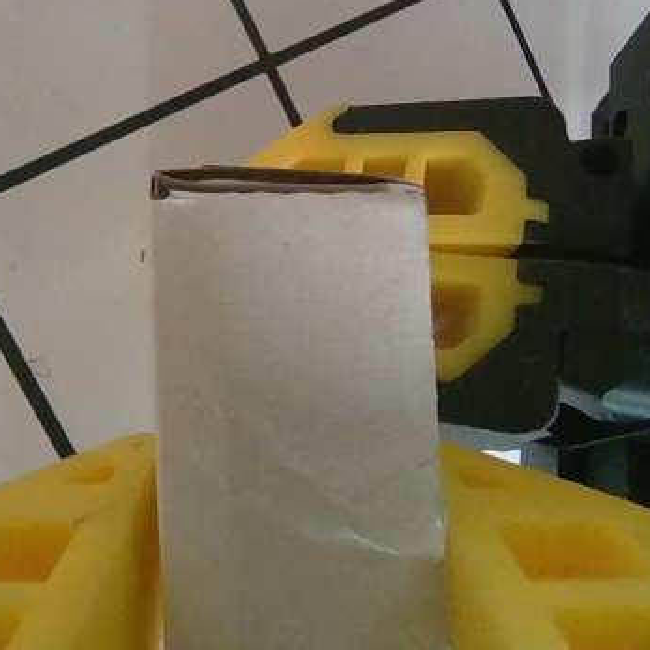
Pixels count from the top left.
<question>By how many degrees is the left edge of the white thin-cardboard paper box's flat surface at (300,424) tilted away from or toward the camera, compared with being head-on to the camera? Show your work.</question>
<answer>Normal (right, down, forward): x=0.14, y=0.03, z=-0.99
Result: Toward by 6°</answer>
